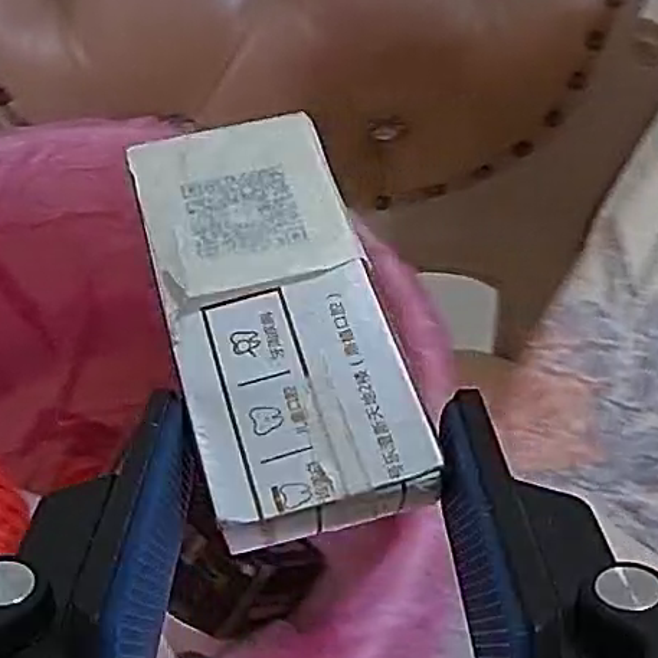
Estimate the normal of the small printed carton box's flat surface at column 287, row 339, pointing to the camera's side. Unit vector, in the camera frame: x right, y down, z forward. x=-0.01, y=-0.45, z=-0.90
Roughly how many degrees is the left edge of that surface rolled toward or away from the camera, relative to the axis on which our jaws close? 2° away from the camera.
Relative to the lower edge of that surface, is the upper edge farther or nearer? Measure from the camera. Farther.
